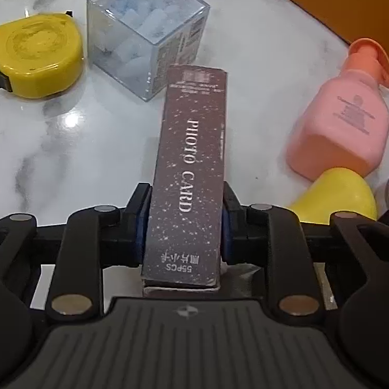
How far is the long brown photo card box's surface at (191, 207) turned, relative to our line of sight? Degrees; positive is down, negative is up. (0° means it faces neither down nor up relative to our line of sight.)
-23
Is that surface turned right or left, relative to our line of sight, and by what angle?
5° right.
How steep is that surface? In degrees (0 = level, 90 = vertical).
5°.
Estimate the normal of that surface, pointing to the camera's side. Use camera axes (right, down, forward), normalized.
(0.08, -0.42, -0.90)
